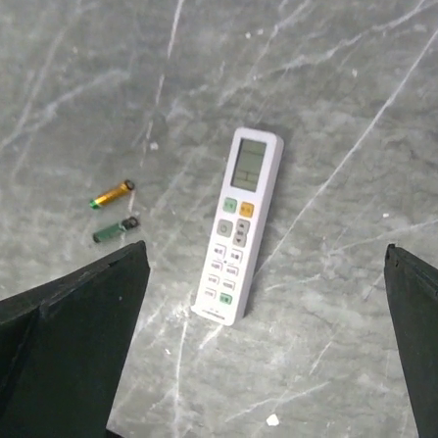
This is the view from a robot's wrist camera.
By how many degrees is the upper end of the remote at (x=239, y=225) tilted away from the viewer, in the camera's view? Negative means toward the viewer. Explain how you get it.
Ends: upper (x=260, y=130); lower (x=217, y=323)
Axis, lower to upper (right, down, forward): x=0.21, y=-0.97, z=-0.11
Result: -7
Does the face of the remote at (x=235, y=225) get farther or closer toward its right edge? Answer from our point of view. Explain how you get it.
Normal (right, down, forward): x=-0.45, y=0.01, z=-0.89
Result: closer
